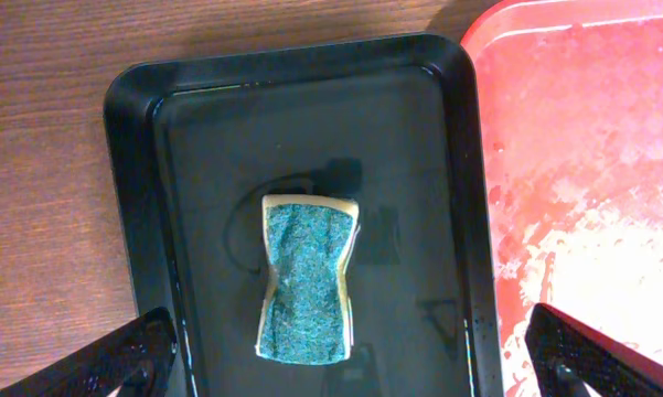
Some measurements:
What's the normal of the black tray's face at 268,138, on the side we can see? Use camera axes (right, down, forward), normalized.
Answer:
[-0.03, 0.07, -1.00]
